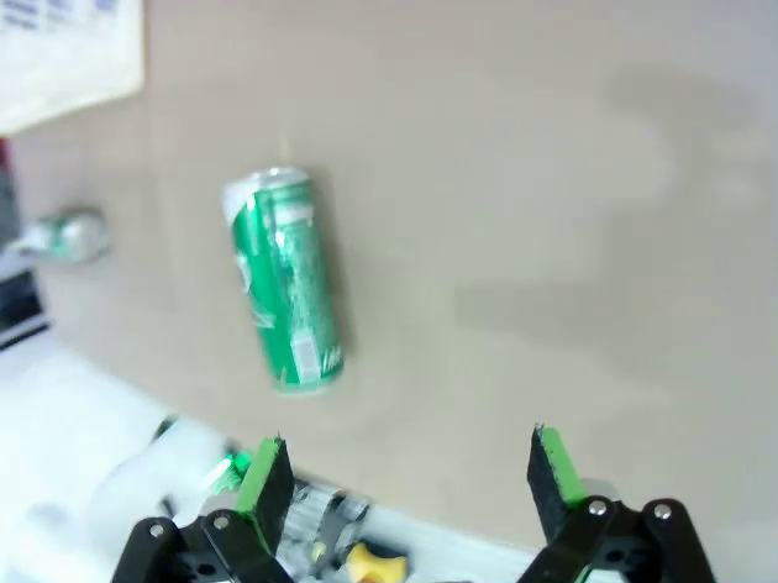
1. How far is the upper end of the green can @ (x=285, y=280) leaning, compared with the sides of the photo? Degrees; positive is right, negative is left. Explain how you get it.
Ends: upper (x=261, y=170); lower (x=313, y=389)
Result: -13
